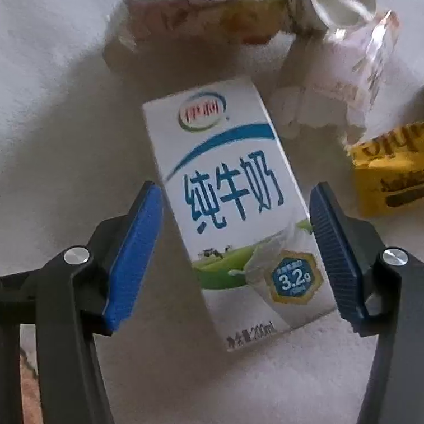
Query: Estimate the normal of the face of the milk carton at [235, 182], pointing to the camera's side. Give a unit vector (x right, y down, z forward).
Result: x=-0.07, y=-0.07, z=-1.00
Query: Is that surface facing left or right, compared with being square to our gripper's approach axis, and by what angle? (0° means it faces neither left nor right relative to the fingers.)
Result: 1° left
